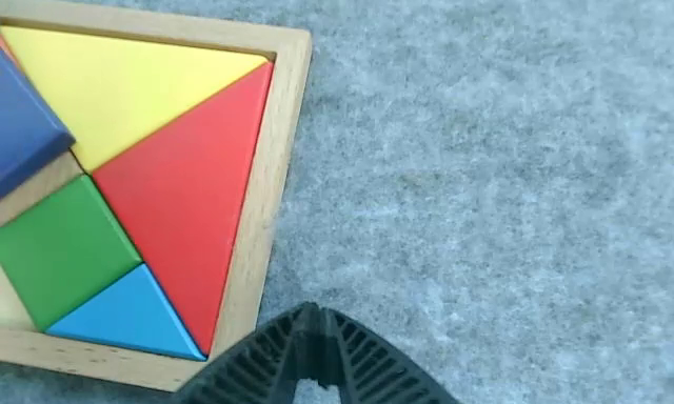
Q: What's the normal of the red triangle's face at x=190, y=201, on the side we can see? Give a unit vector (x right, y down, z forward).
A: [-0.03, -0.29, -0.96]
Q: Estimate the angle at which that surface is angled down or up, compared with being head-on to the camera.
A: up by 18 degrees
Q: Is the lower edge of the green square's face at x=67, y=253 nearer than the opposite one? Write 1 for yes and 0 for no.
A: 1
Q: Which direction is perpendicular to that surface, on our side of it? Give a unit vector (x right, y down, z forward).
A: [-0.05, -0.29, -0.95]
